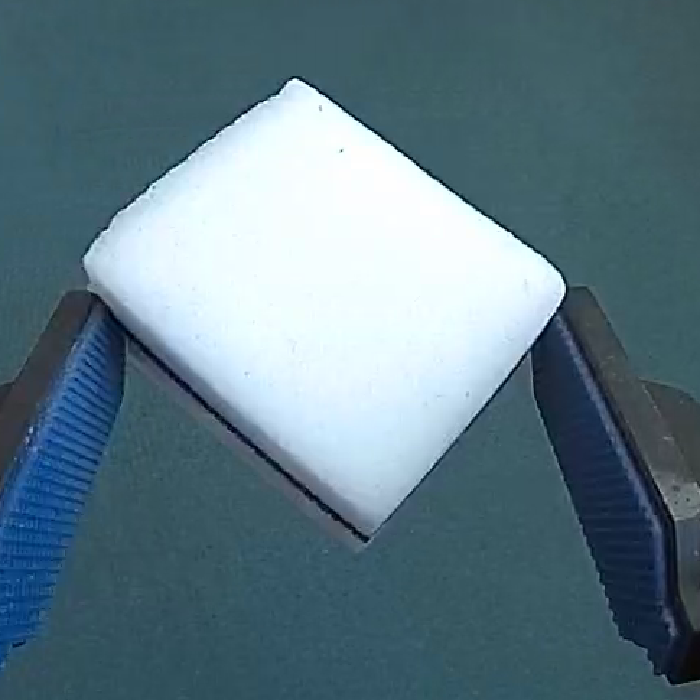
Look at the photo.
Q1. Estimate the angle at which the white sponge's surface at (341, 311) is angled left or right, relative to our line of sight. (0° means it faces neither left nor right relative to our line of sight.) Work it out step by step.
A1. Normal (right, down, forward): [0.17, -0.36, -0.92]
Result: 10° right

